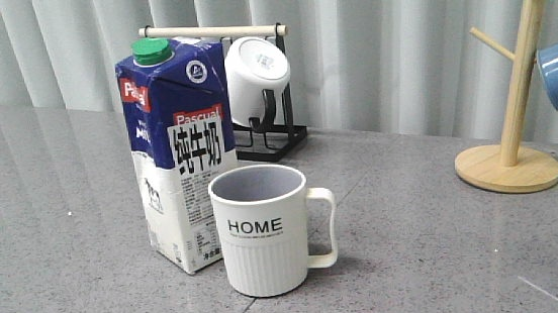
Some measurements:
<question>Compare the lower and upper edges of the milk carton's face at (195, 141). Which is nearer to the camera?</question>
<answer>upper</answer>
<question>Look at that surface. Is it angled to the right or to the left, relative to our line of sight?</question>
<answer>right</answer>
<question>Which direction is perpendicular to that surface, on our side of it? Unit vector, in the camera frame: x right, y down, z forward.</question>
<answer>x=0.63, y=0.26, z=-0.73</answer>
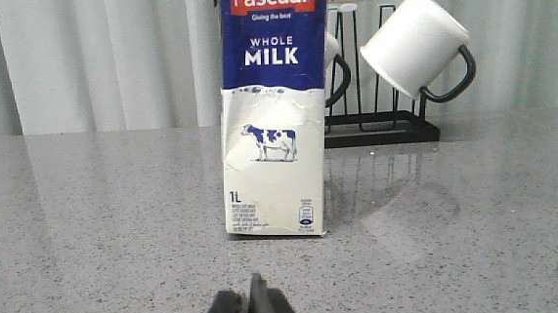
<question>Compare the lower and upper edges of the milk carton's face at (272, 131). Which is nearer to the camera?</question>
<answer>upper</answer>
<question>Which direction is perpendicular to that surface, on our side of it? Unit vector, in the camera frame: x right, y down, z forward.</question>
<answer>x=-0.06, y=0.24, z=-0.97</answer>
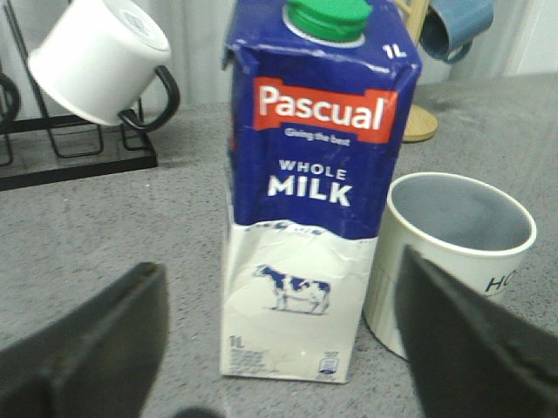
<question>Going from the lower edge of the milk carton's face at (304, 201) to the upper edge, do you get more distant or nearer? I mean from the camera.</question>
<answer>nearer</answer>
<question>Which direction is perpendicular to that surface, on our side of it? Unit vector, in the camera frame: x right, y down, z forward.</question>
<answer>x=-0.04, y=0.56, z=-0.83</answer>
